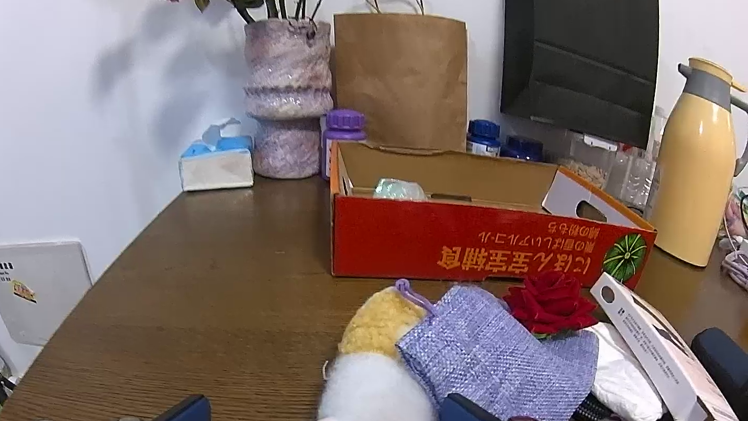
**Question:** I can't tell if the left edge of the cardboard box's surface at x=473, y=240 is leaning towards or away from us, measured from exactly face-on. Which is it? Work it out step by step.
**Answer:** Normal (right, down, forward): [0.08, 0.40, -0.91]
Result: Towards us

